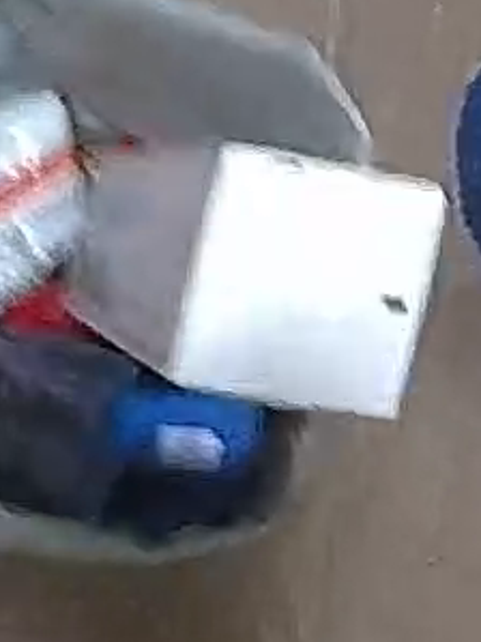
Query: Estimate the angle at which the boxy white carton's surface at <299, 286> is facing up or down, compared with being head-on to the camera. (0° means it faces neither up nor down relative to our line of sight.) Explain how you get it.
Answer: Normal (right, down, forward): x=0.20, y=0.11, z=-0.97
Result: 5 deg down
